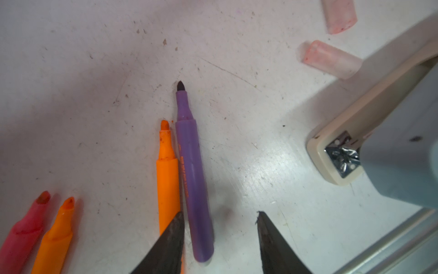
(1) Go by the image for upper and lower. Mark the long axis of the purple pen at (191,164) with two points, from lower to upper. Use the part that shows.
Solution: (206,262) and (179,81)
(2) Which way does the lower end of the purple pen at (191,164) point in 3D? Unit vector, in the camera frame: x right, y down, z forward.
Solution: x=0.15, y=0.99, z=0.04
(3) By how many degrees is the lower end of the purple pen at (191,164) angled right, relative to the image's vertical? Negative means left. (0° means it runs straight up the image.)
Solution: 8
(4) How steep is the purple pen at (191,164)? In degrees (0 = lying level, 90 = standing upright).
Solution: 1°.
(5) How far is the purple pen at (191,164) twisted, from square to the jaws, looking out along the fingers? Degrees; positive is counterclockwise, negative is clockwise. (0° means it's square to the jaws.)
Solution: 9
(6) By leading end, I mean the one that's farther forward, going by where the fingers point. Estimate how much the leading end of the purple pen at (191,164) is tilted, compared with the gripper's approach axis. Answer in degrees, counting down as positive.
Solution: -65
